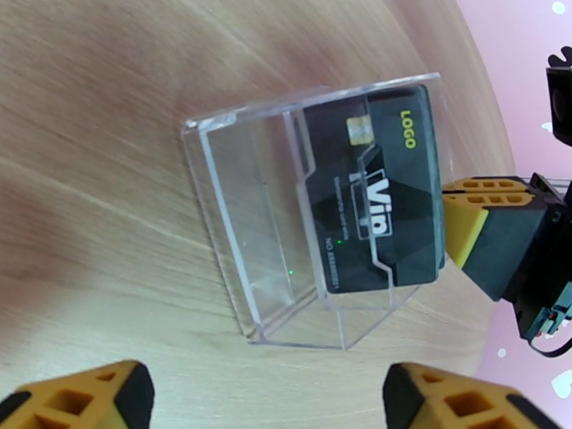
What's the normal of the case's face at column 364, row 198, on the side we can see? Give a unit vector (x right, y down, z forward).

[-0.20, 0.35, -0.92]

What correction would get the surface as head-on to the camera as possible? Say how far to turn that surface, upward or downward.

turn it 18 degrees upward

